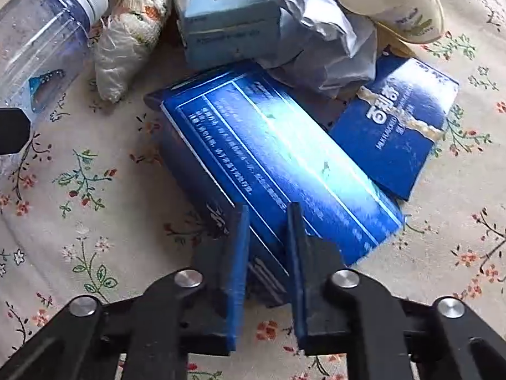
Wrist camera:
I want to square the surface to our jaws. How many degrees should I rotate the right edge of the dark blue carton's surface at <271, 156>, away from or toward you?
turn it toward me by 7 degrees
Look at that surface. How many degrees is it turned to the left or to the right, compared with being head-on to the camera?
right by 8 degrees
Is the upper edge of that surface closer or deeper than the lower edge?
deeper
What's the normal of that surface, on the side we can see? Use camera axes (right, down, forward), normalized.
x=0.08, y=-0.38, z=-0.92
